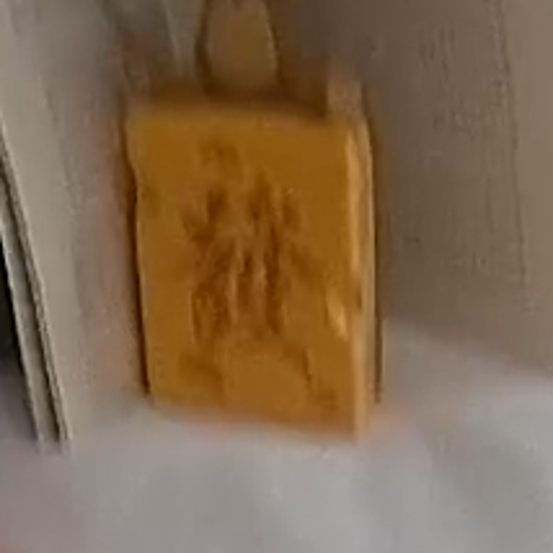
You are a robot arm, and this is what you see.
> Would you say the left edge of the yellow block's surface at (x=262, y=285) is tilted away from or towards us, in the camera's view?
Away.
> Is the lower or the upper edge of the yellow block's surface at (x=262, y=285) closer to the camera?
Upper.
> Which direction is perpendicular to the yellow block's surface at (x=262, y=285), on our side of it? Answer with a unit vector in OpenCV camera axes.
x=-0.24, y=0.28, z=-0.93
